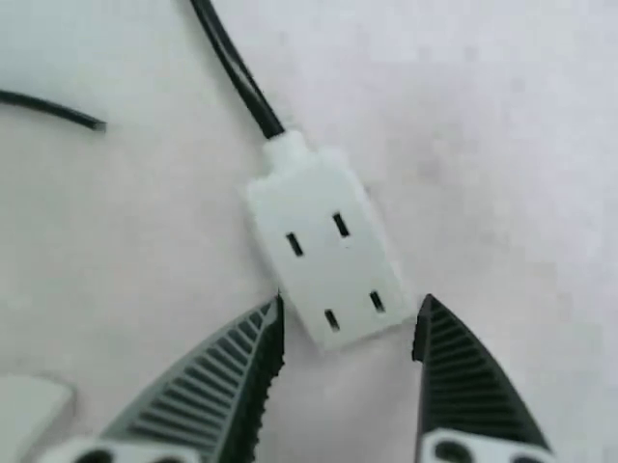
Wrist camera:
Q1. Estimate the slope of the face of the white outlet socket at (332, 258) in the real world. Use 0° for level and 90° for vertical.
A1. 2 deg.

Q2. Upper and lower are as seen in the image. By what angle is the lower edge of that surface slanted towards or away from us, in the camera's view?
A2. Away from us by 19 deg.

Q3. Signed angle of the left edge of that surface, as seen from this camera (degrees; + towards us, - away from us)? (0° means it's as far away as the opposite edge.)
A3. 3

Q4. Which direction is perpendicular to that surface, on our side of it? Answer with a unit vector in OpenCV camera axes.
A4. x=0.00, y=0.27, z=-0.96

